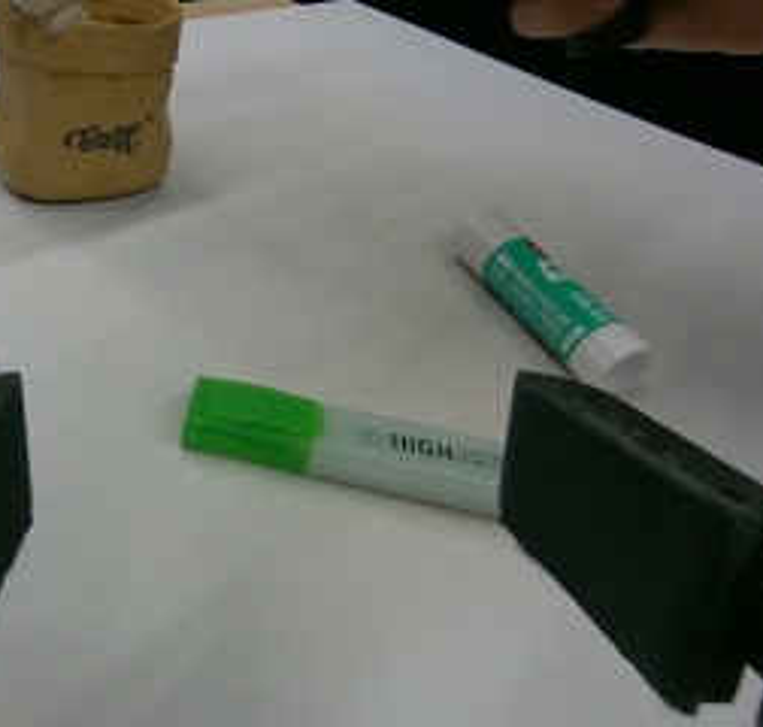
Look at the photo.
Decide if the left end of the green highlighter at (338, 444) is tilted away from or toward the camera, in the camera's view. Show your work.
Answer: Ends: left (187, 408); right (504, 483)
Axis, right to left (right, down, forward): x=-0.95, y=-0.23, z=-0.19
Result: Toward.
